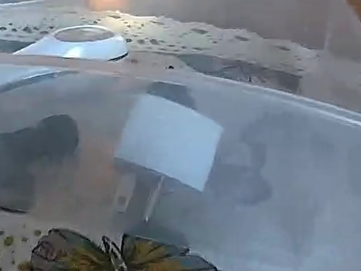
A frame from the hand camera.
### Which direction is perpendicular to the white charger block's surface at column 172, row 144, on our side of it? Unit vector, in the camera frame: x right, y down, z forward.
[-0.20, 0.60, -0.78]

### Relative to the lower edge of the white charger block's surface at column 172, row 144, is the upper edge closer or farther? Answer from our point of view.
Closer

